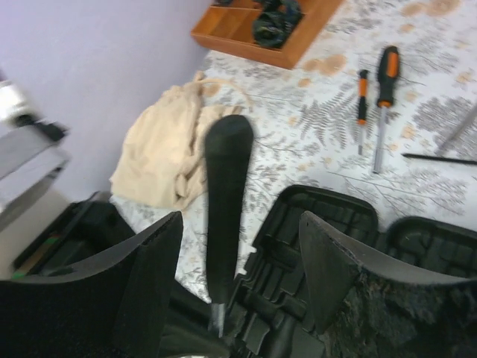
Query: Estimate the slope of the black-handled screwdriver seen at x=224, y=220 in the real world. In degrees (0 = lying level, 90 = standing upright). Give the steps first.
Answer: Ends: lower x=217, y=336; upper x=230, y=114
Axis, upper to lower (right, down, forward): (-0.07, 0.79, 0.61)
Up: (-0.55, -0.40, -0.73)
Result: 46 degrees
